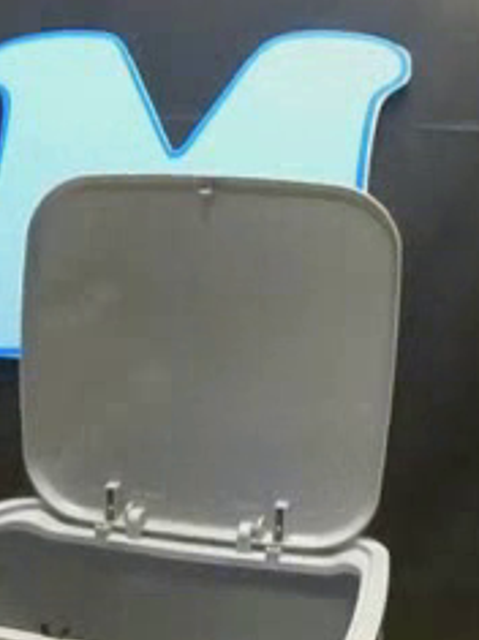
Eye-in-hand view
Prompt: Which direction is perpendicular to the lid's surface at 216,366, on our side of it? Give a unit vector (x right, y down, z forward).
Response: (-0.27, 0.12, -0.95)

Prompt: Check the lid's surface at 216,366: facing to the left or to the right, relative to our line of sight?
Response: left

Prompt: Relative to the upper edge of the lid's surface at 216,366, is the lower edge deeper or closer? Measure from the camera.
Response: deeper

